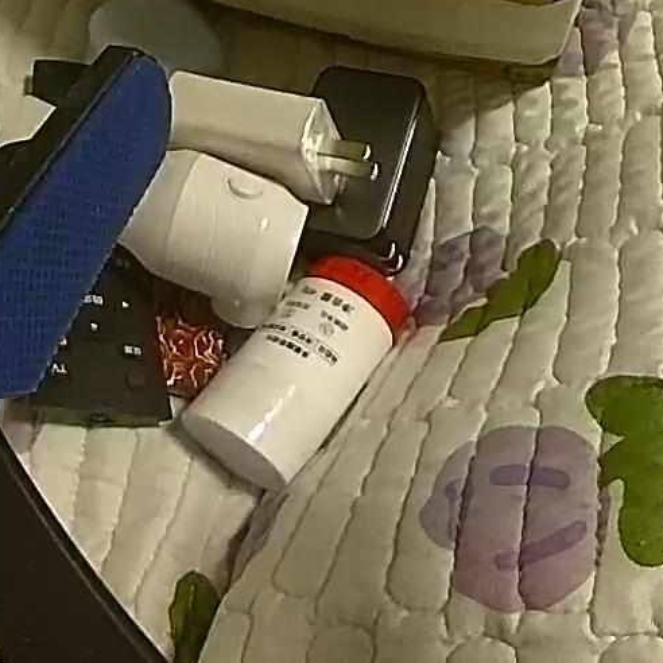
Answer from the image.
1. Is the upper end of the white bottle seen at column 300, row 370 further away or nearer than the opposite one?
Further away
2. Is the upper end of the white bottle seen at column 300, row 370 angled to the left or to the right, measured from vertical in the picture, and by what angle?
37 degrees to the right
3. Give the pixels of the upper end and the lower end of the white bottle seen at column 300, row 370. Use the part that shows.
column 374, row 270 and column 225, row 468
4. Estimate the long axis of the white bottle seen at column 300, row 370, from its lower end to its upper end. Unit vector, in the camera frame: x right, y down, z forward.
[0.51, -0.73, 0.45]
